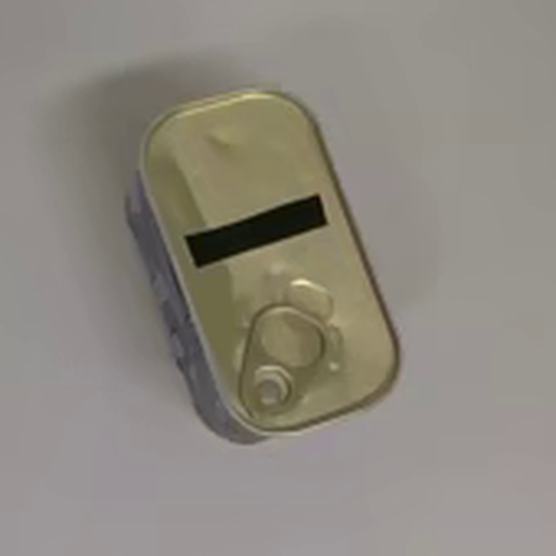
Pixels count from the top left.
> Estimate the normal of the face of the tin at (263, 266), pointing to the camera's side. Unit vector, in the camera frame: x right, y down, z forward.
(0.24, -0.22, -0.95)
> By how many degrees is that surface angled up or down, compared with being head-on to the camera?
Up by 13 deg
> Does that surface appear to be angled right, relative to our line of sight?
Yep
